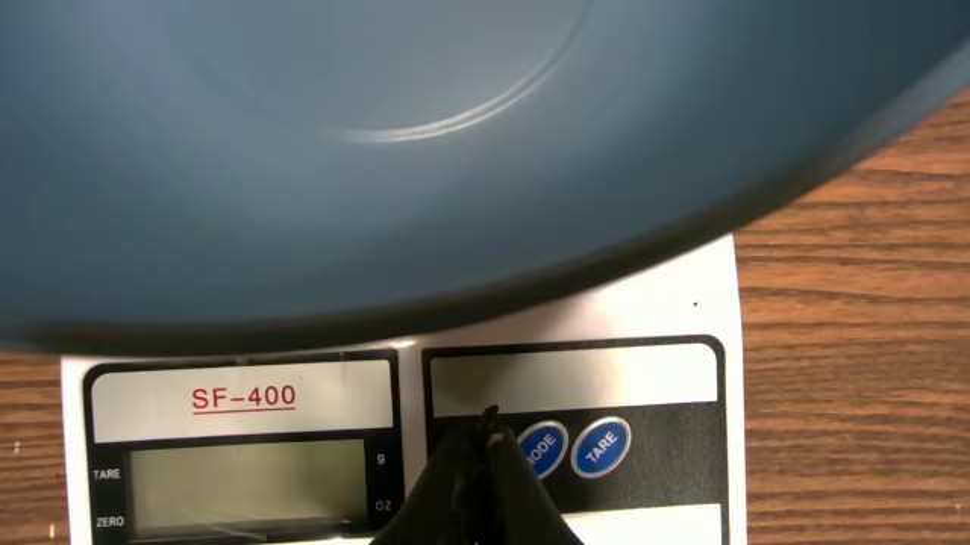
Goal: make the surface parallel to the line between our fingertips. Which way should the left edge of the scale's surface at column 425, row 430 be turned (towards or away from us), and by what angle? turn it away from us by 3°
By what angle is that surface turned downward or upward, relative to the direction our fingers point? up by 26°
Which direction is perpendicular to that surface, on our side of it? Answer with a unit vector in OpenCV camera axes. (0.04, 0.00, -1.00)
